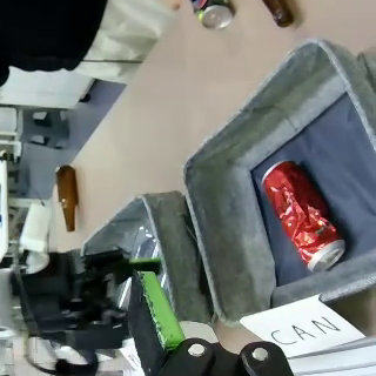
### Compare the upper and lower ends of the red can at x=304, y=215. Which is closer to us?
The lower end

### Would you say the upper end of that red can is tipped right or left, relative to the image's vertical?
Left

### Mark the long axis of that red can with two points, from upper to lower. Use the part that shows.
x=274, y=164 and x=331, y=267

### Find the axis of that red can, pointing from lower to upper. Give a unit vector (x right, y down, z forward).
x=-0.36, y=-0.75, z=0.55

